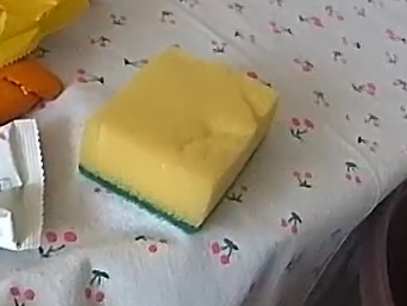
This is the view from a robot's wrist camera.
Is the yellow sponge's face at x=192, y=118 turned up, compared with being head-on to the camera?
Yes
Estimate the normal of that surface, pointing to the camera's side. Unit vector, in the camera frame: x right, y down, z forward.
x=0.28, y=-0.70, z=-0.66
